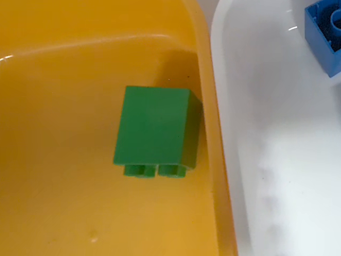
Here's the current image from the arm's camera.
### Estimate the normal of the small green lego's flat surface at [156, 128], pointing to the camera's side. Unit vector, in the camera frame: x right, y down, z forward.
x=-0.31, y=-0.19, z=-0.93

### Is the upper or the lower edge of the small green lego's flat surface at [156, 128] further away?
Upper.

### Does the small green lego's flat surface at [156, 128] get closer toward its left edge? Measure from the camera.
No.

